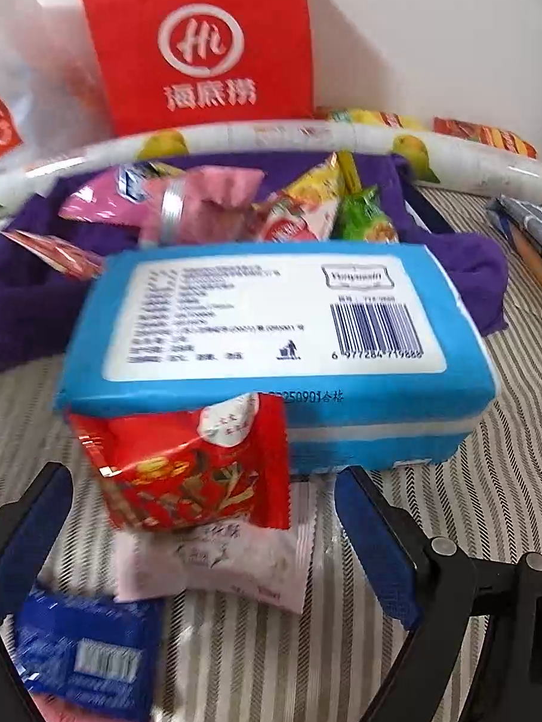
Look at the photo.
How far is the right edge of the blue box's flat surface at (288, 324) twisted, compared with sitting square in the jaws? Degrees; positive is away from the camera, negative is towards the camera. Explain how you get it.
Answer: Normal (right, down, forward): (0.02, -0.62, -0.78)
Line between the fingertips: (0.98, 0.00, 0.18)
Result: -8
